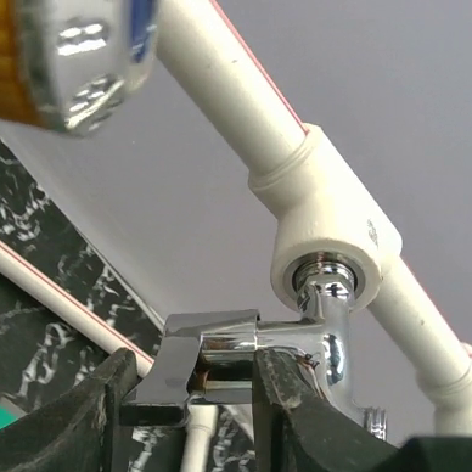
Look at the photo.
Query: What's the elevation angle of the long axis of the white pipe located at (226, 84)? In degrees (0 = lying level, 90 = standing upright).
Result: 2°
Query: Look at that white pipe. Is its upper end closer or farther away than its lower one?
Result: Closer
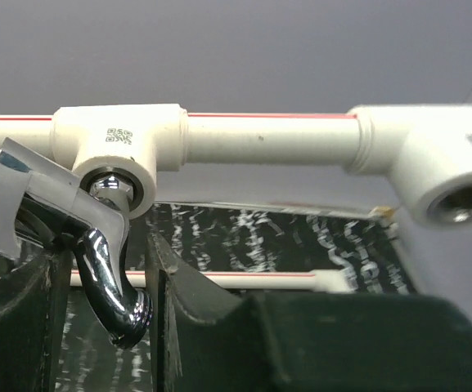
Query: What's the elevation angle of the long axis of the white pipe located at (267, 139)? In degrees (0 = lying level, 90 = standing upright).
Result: 1°
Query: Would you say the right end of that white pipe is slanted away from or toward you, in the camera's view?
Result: Away
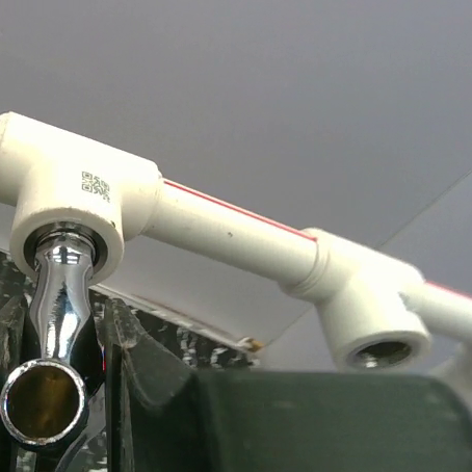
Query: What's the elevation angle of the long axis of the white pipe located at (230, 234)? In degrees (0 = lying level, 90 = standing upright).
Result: 2°
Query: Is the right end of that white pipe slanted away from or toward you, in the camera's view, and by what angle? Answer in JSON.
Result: {"direction": "away", "degrees": 35}
